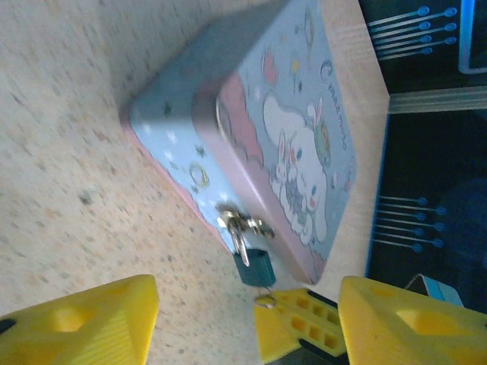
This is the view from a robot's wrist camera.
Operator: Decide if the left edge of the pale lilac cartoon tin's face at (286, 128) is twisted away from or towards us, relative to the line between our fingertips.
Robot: Towards us.
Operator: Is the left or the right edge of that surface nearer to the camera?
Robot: The left edge.
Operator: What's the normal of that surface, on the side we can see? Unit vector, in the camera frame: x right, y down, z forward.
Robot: (0.80, 0.08, -0.60)
